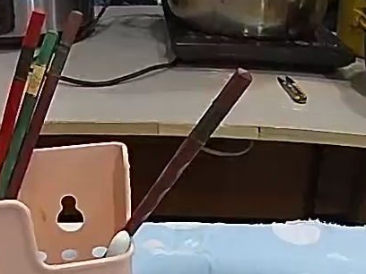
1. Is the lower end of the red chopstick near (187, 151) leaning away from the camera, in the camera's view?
Yes.
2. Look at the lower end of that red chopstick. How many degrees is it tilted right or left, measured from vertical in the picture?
Left by 37 deg.
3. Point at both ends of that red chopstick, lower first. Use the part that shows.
(127, 232) and (247, 70)
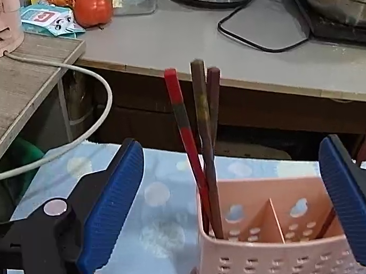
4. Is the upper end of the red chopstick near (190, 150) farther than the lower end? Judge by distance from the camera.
No.
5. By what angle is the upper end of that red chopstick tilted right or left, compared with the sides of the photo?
Left by 16 deg.
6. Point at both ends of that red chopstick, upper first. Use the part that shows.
(169, 68) and (215, 231)
